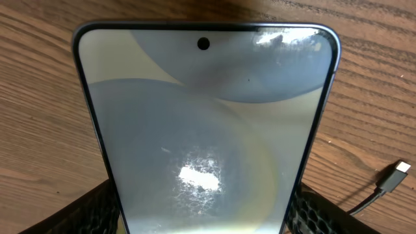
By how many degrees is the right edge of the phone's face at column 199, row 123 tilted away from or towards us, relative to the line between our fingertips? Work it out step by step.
Normal (right, down, forward): [-0.03, 0.46, -0.89]
Line between the fingertips: [1.00, 0.01, 0.00]
Result: 1° towards us
